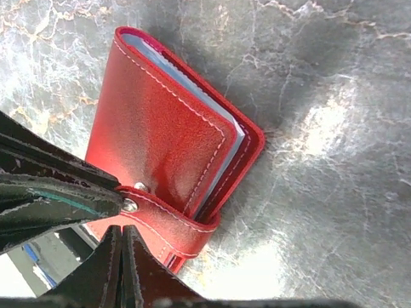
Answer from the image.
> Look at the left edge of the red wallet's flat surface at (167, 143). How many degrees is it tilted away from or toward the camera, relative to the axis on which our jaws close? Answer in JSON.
{"direction": "away", "degrees": 49}
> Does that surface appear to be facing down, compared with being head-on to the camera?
Yes
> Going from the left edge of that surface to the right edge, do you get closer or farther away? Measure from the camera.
Closer
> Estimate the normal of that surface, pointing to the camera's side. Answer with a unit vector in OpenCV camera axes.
(-0.61, 0.22, -0.76)
